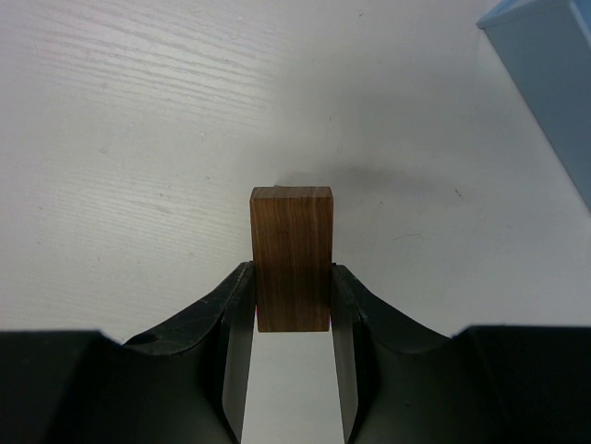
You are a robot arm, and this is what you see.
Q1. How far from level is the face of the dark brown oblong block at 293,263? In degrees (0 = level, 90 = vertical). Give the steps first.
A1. Normal (right, down, forward): (0.00, 0.33, -0.94)
Up: (0.04, 0.33, -0.94)
Result: 2°

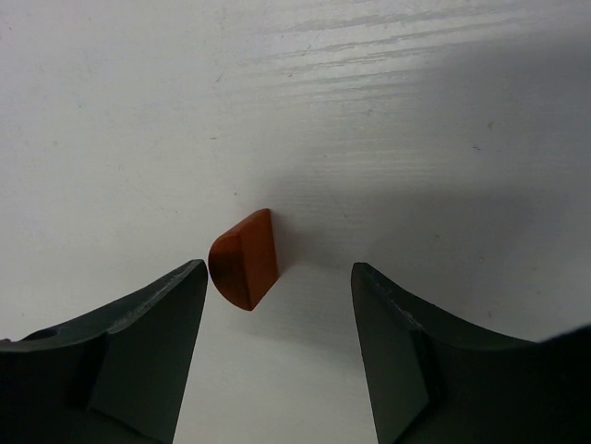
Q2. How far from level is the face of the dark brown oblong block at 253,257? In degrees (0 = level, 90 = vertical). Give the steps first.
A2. Normal (right, down, forward): (0.91, 0.00, -0.42)
Up: (-0.34, 0.34, -0.88)
Result: 87°

